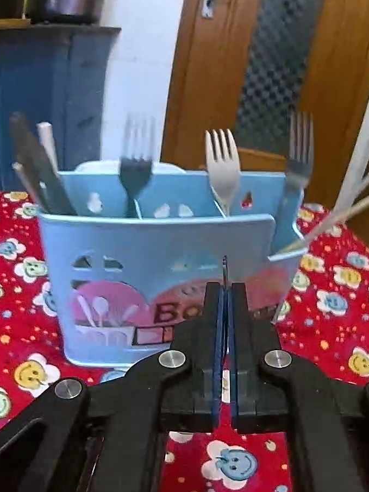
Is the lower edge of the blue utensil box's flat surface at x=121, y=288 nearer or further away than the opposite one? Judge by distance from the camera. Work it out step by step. Normal (right, down, forward): x=0.13, y=0.60, z=-0.79
Result: Further away
